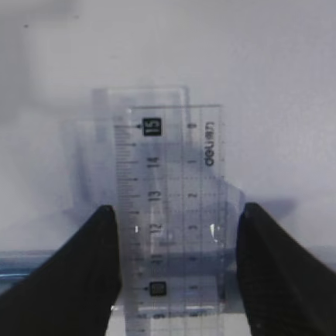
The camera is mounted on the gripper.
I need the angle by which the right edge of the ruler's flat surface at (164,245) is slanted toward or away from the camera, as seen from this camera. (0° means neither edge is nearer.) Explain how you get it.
Normal (right, down, forward): (0.06, 0.34, -0.94)
Result: Away by 3 deg.
